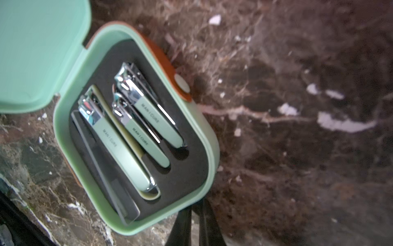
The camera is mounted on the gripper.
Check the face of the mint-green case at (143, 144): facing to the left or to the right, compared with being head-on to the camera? left
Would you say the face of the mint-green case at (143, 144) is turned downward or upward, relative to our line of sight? down
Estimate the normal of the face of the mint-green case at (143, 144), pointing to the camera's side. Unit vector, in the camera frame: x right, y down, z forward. x=-0.24, y=0.20, z=-0.95
